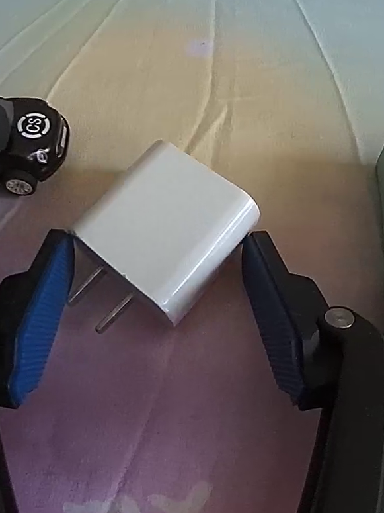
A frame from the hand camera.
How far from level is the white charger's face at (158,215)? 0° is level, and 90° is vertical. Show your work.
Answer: Normal (right, down, forward): x=-0.01, y=-0.32, z=-0.95
Up: x=-0.02, y=-0.35, z=-0.94
Result: 2°.
